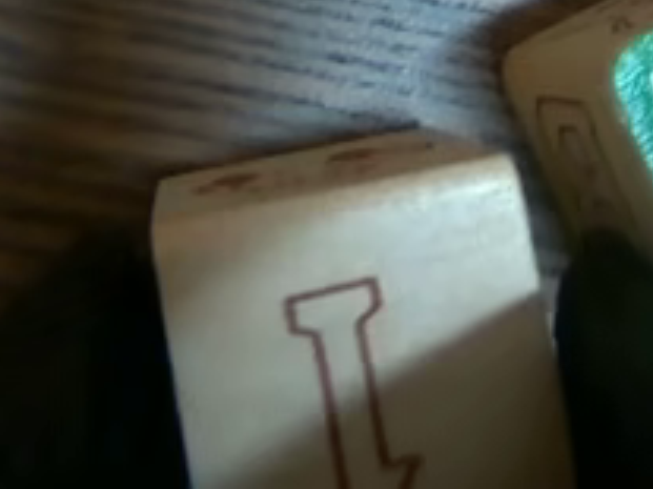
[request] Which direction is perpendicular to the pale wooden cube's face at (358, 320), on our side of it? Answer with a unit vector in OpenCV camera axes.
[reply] x=0.06, y=0.16, z=-0.98
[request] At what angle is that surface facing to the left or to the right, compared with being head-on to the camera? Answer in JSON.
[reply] {"direction": "right", "degrees": 5}
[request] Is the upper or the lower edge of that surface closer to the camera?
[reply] the upper edge
